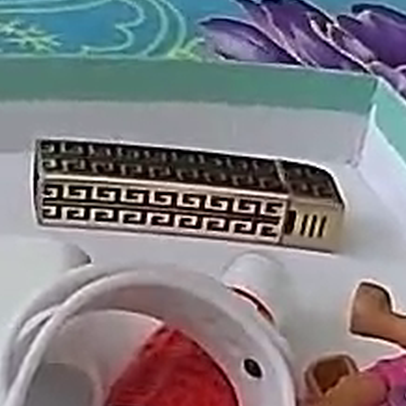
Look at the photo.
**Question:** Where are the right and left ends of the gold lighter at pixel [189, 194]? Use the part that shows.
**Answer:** [345, 213] and [32, 182]

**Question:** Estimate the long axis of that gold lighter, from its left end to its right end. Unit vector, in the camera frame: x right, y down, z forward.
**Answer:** (0.98, 0.07, 0.19)

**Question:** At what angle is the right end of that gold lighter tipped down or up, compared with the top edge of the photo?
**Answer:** 6 degrees down

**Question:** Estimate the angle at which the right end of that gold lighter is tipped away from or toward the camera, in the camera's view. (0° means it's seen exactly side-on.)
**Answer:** 10 degrees away from the camera

